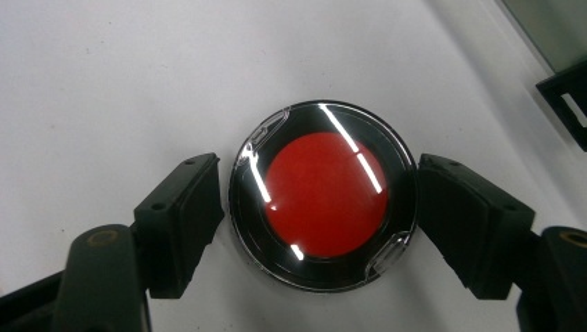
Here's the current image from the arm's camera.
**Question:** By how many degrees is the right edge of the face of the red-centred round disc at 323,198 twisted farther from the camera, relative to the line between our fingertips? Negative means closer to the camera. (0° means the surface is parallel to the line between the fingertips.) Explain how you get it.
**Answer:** Normal (right, down, forward): (-0.01, -0.03, -1.00)
Line between the fingertips: (1.00, 0.01, 0.01)
Result: -1

